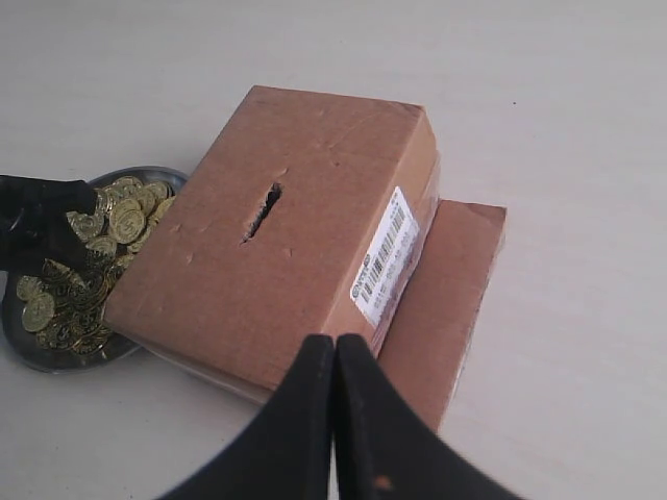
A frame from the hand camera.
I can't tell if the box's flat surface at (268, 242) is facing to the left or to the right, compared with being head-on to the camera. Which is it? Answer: left
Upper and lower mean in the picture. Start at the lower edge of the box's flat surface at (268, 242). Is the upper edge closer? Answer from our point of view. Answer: no
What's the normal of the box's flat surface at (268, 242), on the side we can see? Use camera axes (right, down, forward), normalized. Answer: (-0.24, -0.51, -0.83)
